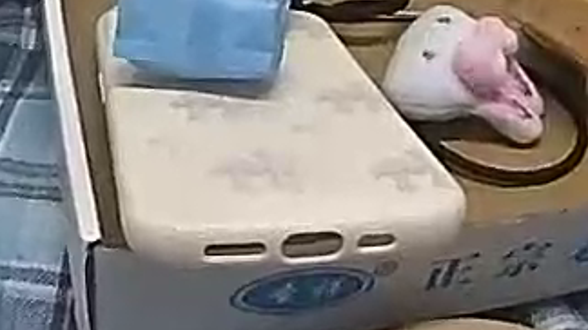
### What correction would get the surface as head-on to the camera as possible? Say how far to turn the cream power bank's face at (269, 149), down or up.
turn it 66 degrees down

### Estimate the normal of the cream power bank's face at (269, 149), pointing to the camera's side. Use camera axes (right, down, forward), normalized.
x=0.07, y=-0.90, z=-0.42

